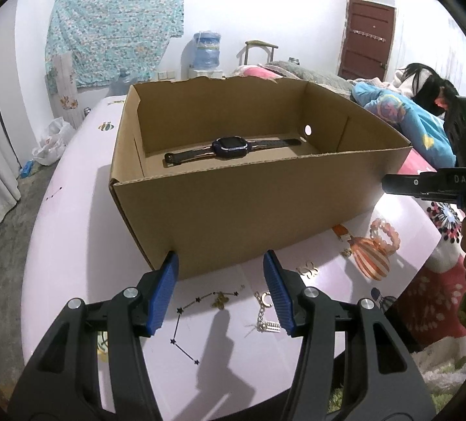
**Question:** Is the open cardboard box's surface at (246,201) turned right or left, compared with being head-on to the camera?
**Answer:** right

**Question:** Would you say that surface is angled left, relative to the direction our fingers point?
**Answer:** no

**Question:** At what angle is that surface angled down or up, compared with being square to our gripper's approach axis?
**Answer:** down by 34°

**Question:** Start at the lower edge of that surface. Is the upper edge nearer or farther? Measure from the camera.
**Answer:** nearer

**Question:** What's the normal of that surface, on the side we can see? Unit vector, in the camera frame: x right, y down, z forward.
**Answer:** x=0.34, y=0.73, z=-0.59

